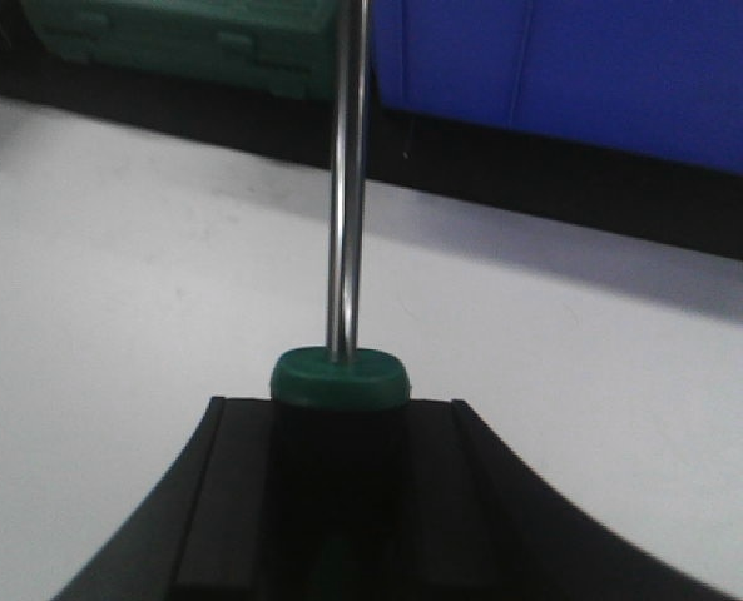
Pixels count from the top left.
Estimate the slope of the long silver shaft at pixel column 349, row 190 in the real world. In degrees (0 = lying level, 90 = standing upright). 35°
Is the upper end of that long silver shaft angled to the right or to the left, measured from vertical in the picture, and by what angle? 1° right
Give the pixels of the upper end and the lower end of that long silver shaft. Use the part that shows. column 353, row 0 and column 345, row 362
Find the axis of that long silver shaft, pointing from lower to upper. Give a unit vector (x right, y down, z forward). x=0.02, y=-1.00, z=-0.04
